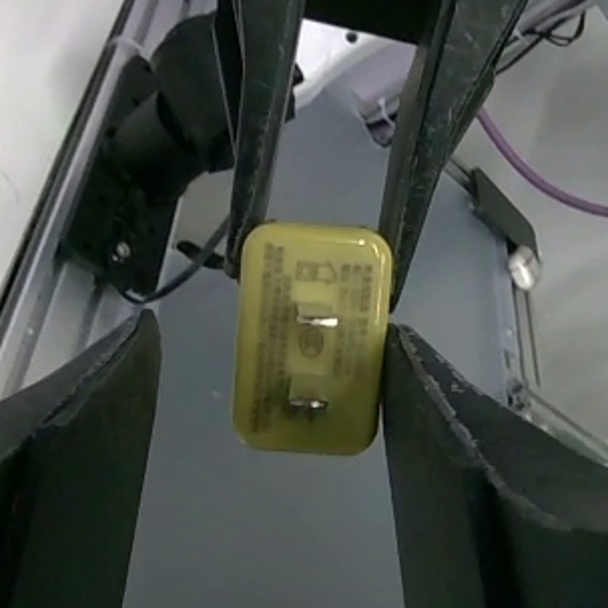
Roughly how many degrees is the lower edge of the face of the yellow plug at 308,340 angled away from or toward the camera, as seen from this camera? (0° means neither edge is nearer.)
11 degrees away
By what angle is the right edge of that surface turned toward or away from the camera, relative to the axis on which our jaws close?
0 degrees
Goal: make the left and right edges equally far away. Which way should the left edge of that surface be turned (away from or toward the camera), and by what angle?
Turn it 1 degree away from the camera
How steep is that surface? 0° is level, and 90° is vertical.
56 degrees
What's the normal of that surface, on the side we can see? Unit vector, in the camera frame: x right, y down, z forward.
(0.01, 0.14, -0.99)
